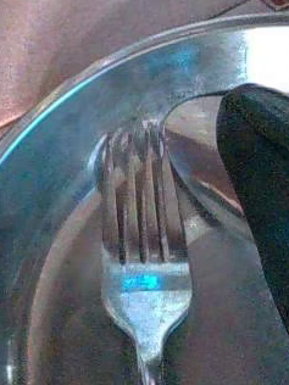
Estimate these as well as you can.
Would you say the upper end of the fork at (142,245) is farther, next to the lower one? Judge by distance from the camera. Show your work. Ends: upper (133,124); lower (151,384)
Axis, lower to upper (right, down, forward): (-0.06, -0.90, 0.43)
Result: yes
